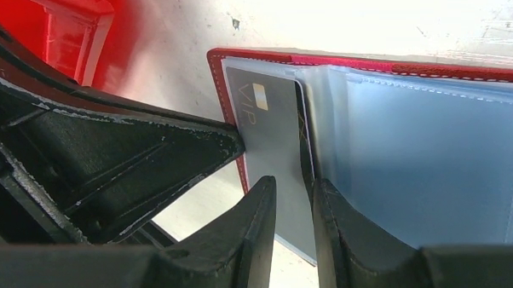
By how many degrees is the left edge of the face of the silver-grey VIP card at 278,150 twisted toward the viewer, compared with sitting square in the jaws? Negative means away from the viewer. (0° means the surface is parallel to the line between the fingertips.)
-45

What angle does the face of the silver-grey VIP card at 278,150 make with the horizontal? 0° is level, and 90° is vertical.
4°.

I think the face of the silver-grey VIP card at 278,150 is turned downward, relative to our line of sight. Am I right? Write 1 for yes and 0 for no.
1

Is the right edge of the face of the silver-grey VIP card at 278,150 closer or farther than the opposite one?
Closer.

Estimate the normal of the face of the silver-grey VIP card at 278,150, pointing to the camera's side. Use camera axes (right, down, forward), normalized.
(-0.77, 0.38, -0.51)

